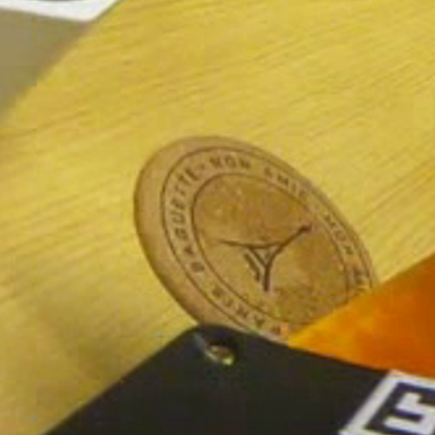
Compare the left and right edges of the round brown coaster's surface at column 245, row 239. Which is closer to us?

Left

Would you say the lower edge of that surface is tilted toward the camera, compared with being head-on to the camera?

Yes

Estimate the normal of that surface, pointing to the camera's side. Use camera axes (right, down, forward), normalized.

(0.48, -0.47, -0.74)

